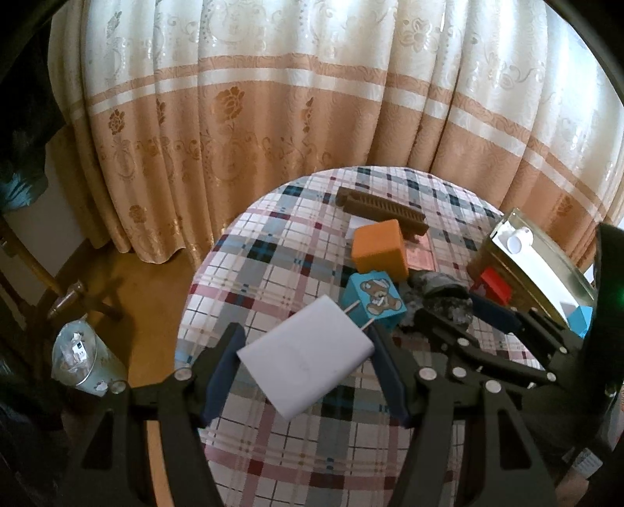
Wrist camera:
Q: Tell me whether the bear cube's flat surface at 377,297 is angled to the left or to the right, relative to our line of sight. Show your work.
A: Normal (right, down, forward): (0.12, -0.70, -0.70)
Result: Right.
